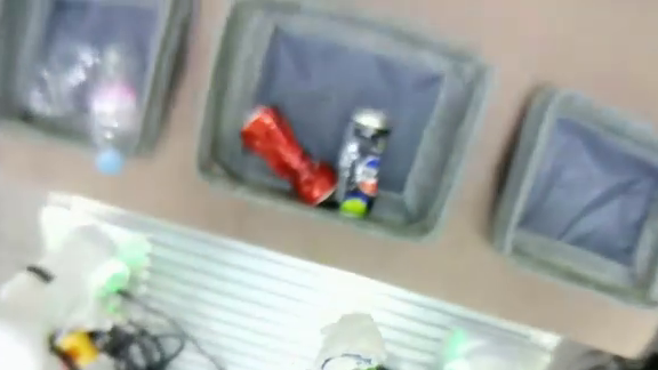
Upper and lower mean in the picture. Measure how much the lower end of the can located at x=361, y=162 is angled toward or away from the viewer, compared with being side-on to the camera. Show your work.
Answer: Ends: lower x=350, y=215; upper x=372, y=109
Axis, upper to lower (right, down, forward): [-0.18, 0.97, 0.18]
Result: 7° away from the viewer
